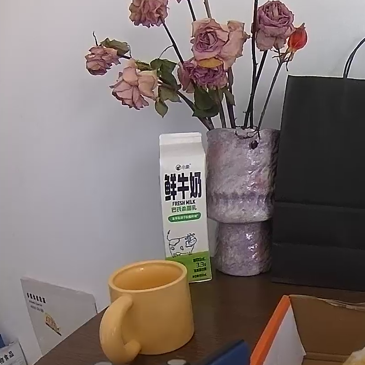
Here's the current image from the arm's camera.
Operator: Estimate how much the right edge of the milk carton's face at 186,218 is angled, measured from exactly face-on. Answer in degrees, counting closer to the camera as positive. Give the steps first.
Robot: Normal (right, down, forward): [0.11, 0.07, -0.99]
Result: -7
